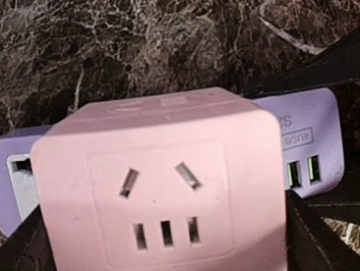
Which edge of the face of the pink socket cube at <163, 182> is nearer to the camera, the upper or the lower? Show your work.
Normal (right, down, forward): x=0.07, y=0.15, z=-0.99
Result: upper

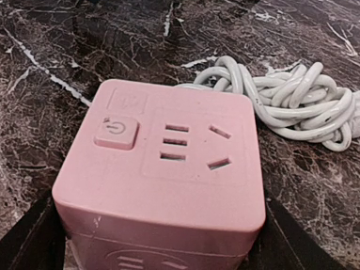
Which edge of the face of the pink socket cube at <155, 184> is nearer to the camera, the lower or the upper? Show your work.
Normal (right, down, forward): x=0.10, y=-0.69, z=-0.72
Result: lower

